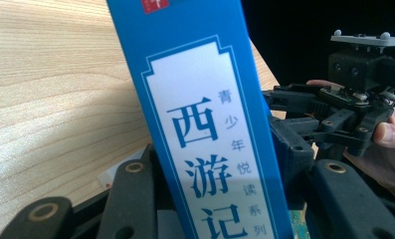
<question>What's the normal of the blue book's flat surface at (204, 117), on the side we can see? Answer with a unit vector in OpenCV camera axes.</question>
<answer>[-0.07, 0.27, -0.96]</answer>
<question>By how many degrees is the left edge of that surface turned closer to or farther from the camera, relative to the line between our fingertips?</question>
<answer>4° farther from the camera</answer>
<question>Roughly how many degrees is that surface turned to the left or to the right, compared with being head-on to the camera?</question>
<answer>3° to the left</answer>
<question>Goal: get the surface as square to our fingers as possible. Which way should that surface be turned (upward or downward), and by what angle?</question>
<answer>turn it 3° downward</answer>
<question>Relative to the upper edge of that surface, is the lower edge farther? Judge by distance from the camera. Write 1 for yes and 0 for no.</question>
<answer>1</answer>
